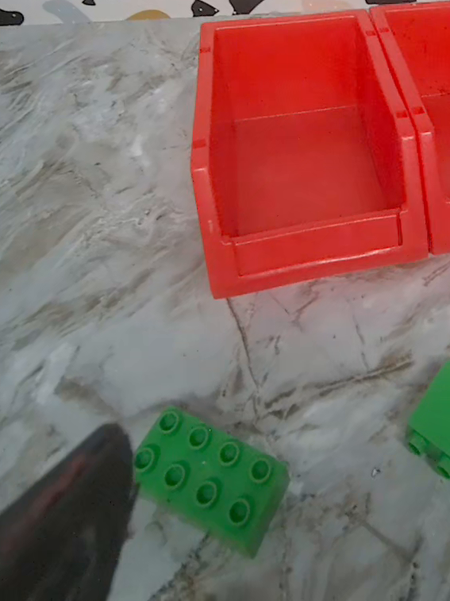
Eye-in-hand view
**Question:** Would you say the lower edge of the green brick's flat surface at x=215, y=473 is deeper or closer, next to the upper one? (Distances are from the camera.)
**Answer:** closer

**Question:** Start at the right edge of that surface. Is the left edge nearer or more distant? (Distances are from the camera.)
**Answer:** more distant

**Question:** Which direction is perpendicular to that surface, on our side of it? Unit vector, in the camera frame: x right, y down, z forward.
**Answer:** x=-0.21, y=-0.53, z=-0.82

